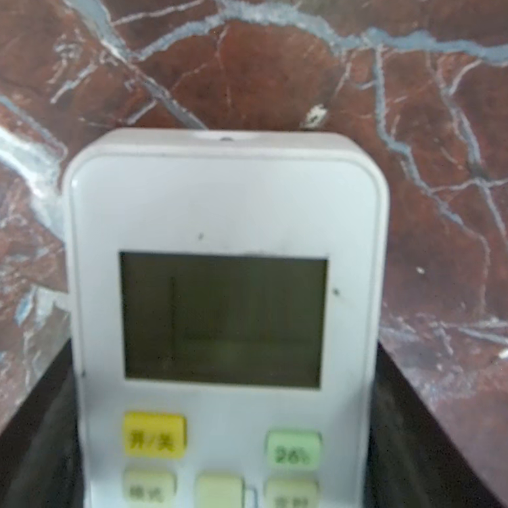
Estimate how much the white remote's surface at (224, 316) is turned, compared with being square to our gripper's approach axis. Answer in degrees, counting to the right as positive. -3
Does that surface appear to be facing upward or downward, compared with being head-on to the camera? down
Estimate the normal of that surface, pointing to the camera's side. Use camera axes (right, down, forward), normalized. x=0.02, y=0.45, z=-0.89
